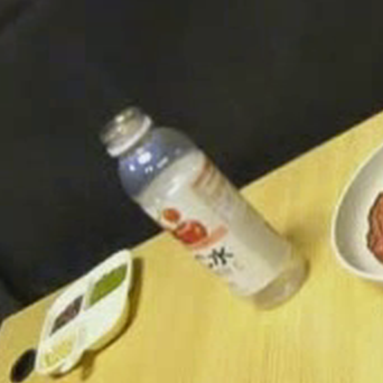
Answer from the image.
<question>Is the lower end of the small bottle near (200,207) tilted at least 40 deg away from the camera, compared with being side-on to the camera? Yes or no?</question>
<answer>no</answer>
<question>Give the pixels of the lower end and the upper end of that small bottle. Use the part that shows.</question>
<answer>(291,296) and (116,114)</answer>
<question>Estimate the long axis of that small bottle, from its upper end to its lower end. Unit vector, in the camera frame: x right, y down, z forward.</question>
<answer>[0.64, 0.74, 0.23]</answer>
